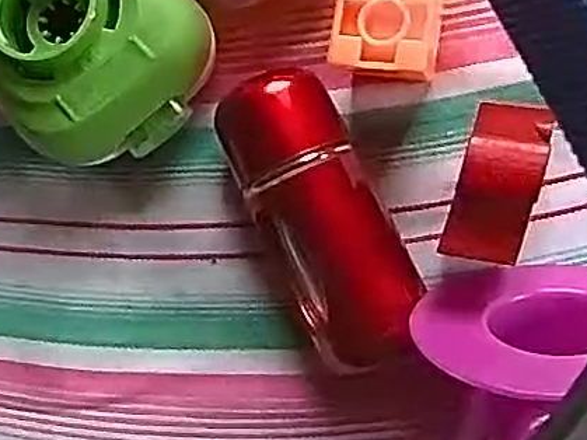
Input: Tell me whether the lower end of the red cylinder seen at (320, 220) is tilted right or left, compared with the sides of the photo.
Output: Right.
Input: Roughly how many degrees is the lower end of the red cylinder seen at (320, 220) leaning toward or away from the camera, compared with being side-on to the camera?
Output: 3° toward.
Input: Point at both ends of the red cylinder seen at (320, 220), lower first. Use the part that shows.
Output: (381, 364) and (259, 73)
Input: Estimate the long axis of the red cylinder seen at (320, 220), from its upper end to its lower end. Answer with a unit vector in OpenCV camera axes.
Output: [0.37, 0.93, -0.06]
